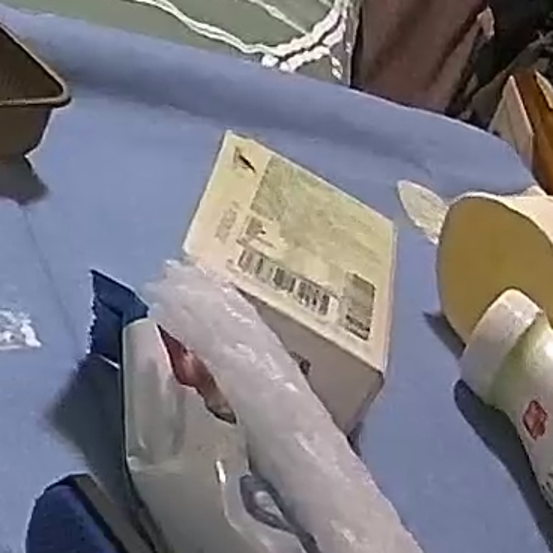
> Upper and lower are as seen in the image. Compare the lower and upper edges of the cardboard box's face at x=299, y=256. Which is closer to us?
Lower.
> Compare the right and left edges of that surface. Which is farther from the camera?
Right.
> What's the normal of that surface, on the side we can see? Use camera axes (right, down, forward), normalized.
(0.44, -0.78, -0.44)
